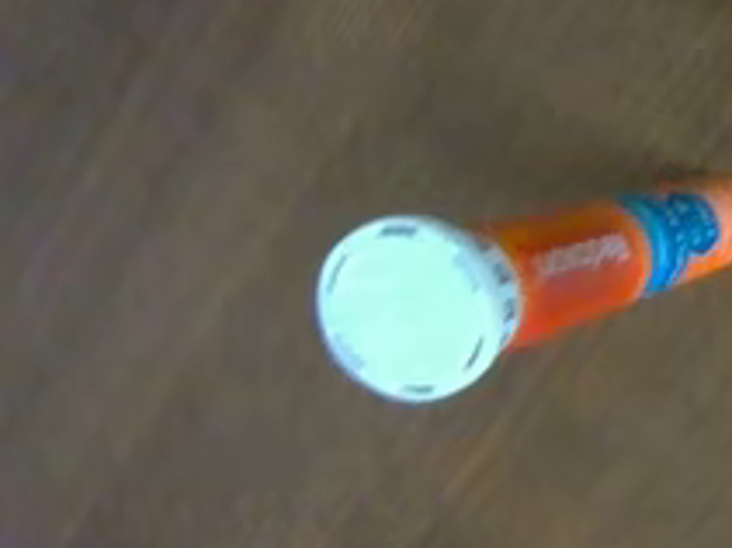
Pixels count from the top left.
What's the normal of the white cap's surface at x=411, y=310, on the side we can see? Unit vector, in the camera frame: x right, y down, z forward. (-0.57, 0.18, -0.80)
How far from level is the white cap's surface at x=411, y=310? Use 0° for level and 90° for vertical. 4°
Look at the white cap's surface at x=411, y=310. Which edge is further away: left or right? left
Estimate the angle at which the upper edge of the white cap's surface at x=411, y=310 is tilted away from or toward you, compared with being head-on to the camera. toward by 15°
